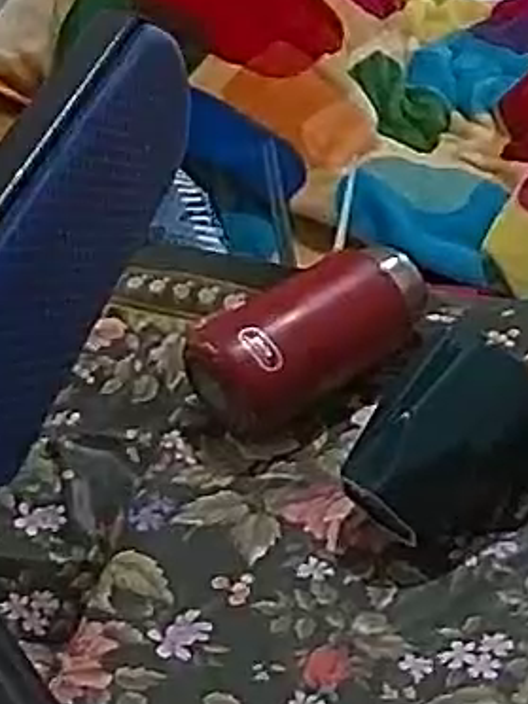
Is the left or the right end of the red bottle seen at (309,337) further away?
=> the right end
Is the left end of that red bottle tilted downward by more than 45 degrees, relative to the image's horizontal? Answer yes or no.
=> no
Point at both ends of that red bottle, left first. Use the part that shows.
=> (199,400) and (419,270)
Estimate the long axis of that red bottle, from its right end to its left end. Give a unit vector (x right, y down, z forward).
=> x=-0.78, y=0.48, z=-0.41
